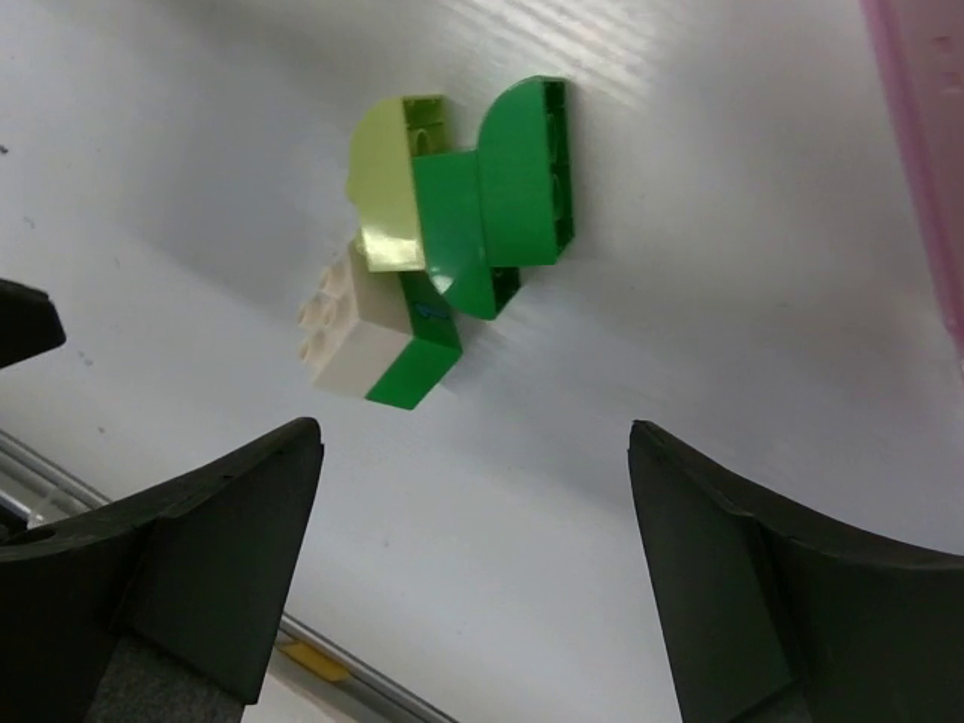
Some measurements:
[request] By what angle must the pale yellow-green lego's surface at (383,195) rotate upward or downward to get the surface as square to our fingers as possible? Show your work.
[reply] Normal (right, down, forward): [-0.31, 0.40, -0.86]
Fingers: [0.02, -0.77, 0.64]
Result: Turn it down by 26°
